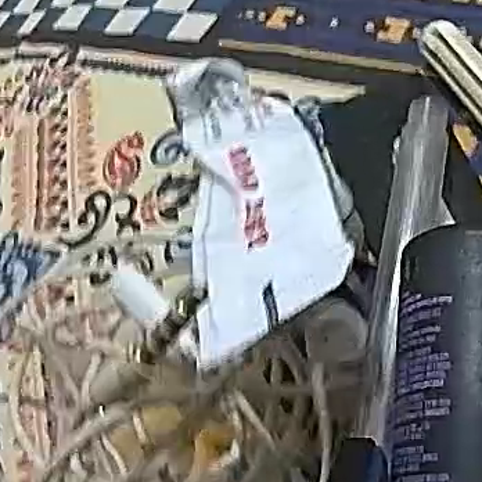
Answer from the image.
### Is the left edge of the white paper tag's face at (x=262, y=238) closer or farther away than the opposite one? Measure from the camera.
Farther away

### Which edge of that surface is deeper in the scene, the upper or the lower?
Upper

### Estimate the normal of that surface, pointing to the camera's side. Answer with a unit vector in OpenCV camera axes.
(-0.51, -0.65, -0.56)

